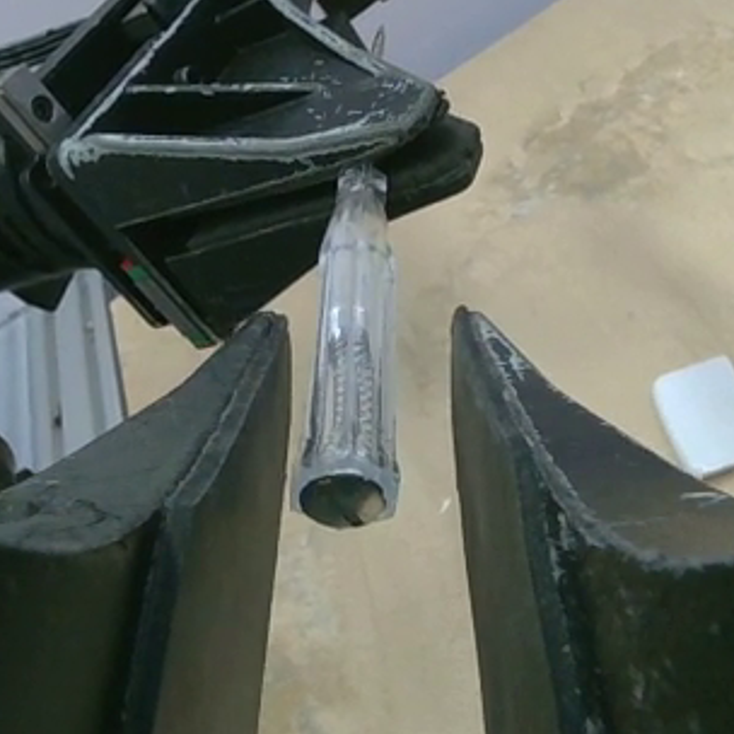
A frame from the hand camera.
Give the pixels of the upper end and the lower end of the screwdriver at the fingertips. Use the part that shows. column 361, row 164 and column 347, row 528
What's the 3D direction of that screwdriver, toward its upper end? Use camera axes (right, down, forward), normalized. (0.02, -0.67, 0.74)
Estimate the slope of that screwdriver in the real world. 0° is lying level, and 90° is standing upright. 8°
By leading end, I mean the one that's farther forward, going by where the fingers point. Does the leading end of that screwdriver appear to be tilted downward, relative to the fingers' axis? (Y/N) Y
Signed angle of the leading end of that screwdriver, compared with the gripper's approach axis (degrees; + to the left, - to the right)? 0
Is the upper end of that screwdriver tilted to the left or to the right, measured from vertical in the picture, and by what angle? 2° right
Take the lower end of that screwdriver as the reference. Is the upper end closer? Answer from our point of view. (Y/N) N
